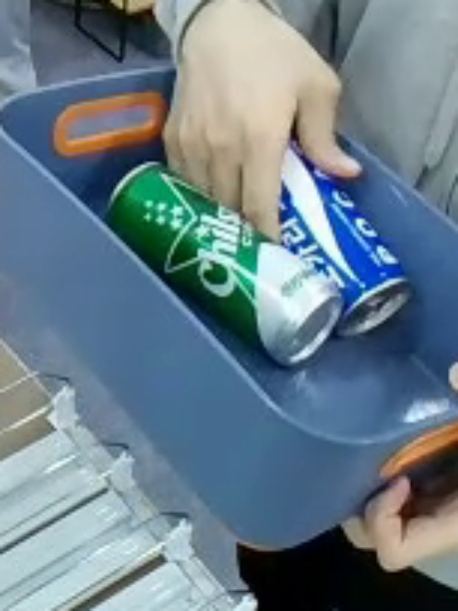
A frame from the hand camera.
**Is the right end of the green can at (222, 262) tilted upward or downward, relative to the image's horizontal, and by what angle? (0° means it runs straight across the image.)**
Down by 35°.

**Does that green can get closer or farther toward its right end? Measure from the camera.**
Closer.

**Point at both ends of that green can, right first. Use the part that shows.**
(327, 338) and (115, 190)

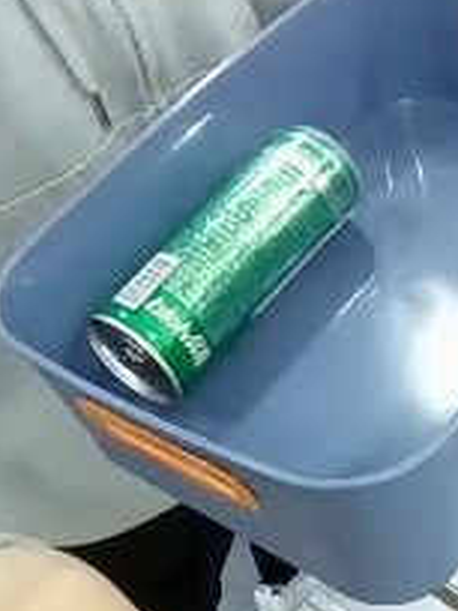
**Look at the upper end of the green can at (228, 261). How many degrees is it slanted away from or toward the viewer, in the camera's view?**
Away by 24°.

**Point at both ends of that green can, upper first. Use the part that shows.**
(340, 145) and (120, 379)

